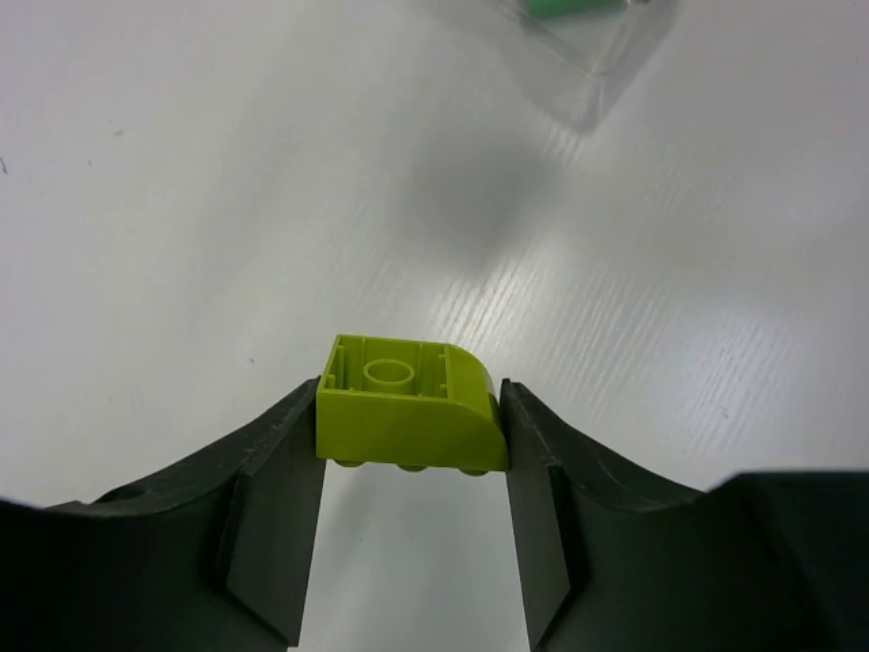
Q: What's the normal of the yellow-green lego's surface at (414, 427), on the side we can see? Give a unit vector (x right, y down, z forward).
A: [0.01, 0.40, -0.92]
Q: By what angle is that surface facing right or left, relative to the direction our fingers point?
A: Right by 1 degree
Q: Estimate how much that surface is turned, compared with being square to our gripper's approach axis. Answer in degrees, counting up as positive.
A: 26
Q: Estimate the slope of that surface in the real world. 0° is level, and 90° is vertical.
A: 30 degrees
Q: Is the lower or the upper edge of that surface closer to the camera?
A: Upper
